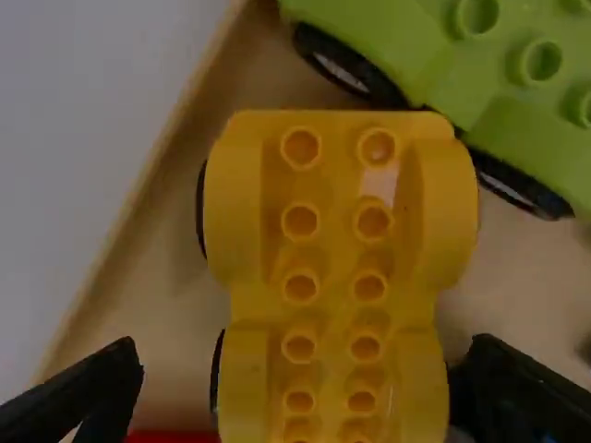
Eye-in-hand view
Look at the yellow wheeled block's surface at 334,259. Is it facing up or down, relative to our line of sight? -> down
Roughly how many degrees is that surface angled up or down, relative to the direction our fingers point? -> 12° up
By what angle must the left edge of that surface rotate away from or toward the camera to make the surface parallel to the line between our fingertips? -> turn it 1° away from the camera
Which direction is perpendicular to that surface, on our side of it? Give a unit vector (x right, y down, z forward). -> x=0.00, y=0.24, z=-0.97
